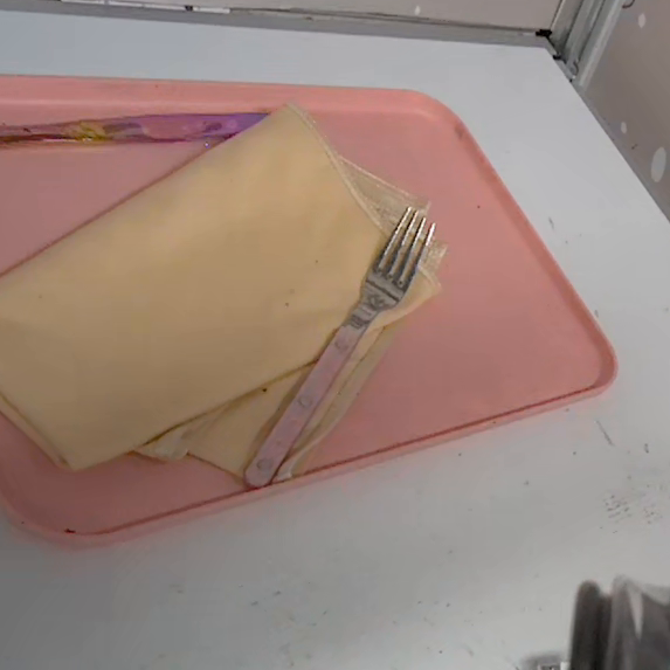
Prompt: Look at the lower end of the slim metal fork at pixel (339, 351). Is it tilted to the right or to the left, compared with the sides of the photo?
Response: to the left

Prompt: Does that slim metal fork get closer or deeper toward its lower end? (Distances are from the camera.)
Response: closer

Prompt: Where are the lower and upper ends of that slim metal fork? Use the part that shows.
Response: (250, 486) and (430, 216)

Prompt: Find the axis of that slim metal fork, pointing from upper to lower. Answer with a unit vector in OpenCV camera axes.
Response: [-0.43, 0.59, -0.68]

